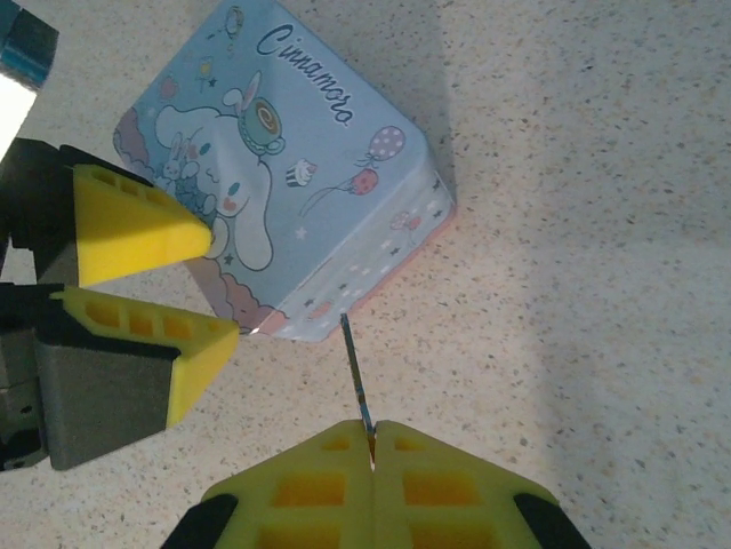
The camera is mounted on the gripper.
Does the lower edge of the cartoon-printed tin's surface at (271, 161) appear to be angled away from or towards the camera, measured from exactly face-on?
Towards the camera
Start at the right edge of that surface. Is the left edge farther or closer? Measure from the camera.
Farther
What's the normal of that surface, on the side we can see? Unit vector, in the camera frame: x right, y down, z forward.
x=-0.39, y=-0.20, z=-0.90
